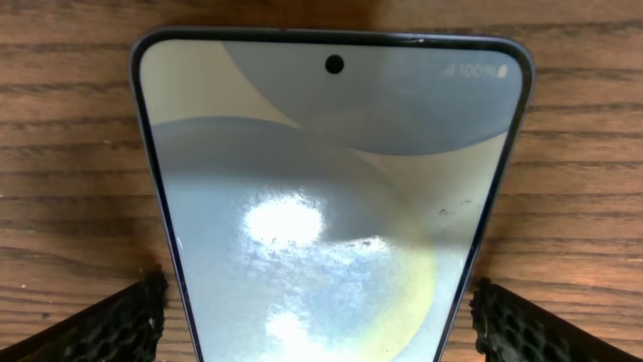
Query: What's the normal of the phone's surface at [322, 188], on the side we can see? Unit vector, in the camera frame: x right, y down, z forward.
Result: [0.00, 0.46, -0.89]
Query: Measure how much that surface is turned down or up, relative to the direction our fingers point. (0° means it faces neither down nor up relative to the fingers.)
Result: down by 2 degrees
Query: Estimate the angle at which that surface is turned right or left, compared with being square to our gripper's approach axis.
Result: right by 1 degree
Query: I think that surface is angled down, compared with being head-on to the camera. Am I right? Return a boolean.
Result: true
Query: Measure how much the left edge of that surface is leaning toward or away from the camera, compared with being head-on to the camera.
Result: 0 degrees
